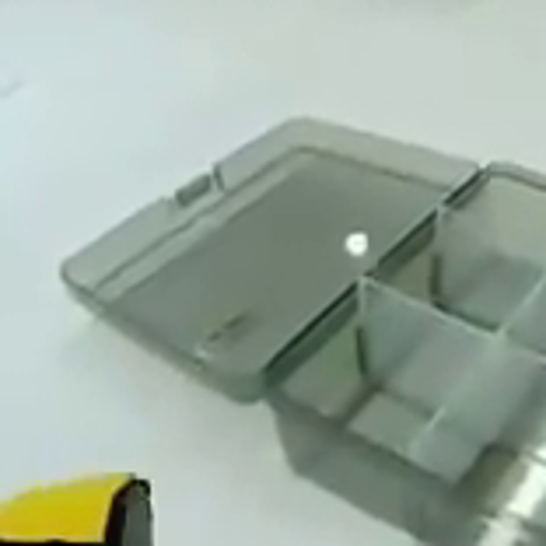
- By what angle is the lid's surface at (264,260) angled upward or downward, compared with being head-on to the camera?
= 54 degrees up
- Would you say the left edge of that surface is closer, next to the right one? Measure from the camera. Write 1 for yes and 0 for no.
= 0
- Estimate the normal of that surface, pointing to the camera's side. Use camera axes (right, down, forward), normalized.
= x=-0.12, y=-0.80, z=-0.59
